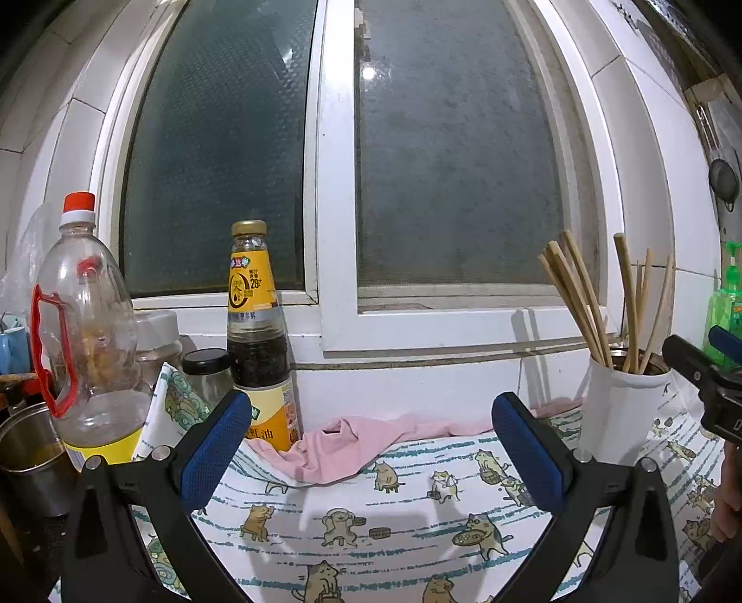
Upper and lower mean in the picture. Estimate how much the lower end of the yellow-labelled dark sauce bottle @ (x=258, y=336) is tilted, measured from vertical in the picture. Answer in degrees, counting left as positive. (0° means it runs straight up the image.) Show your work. Ends: lower (x=283, y=451); upper (x=246, y=220)
Result: -9
